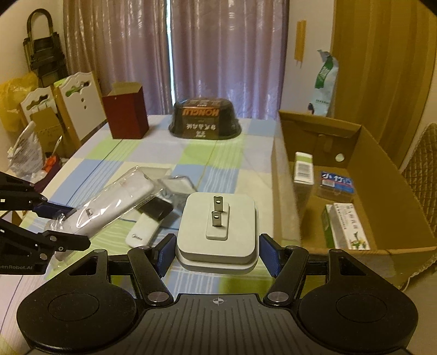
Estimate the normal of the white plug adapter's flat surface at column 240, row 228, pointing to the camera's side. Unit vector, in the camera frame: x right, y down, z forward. x=-0.05, y=-0.69, z=-0.72
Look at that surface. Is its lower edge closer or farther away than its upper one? Closer
